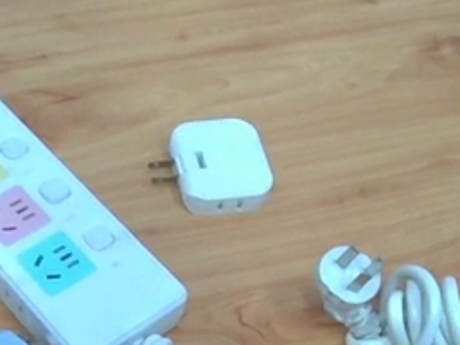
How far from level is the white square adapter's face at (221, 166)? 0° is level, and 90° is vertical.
2 degrees
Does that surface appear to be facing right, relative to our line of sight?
yes
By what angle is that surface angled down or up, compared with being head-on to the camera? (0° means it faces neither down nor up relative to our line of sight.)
up by 43 degrees
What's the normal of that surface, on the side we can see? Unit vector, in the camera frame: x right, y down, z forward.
x=0.19, y=-0.66, z=-0.73
